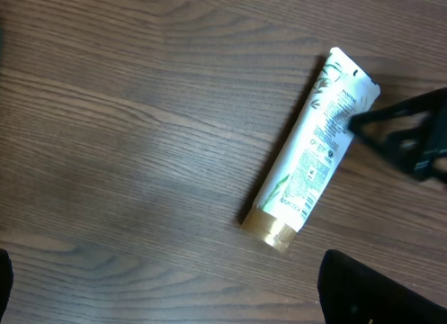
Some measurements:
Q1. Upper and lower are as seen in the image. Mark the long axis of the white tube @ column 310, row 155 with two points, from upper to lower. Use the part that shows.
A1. column 362, row 54 and column 265, row 242

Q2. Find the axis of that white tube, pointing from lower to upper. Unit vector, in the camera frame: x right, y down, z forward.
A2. x=0.47, y=-0.85, z=0.23

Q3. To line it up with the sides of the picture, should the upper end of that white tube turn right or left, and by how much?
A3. turn it left by 28 deg

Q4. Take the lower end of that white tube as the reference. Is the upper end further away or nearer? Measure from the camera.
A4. further away

